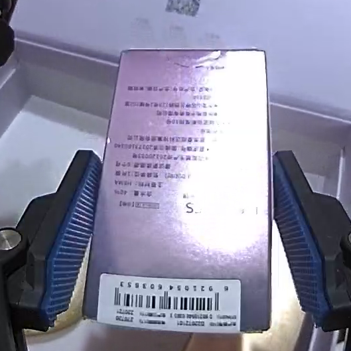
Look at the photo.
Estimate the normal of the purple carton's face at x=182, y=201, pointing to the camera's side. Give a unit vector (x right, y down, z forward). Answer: [-0.10, -0.31, -0.95]
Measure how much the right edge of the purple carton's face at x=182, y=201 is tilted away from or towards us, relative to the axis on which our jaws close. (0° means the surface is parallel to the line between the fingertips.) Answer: 5 degrees towards us
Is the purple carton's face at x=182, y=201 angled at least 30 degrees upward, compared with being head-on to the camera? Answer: no
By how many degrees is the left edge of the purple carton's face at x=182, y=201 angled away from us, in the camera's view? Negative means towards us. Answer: 5
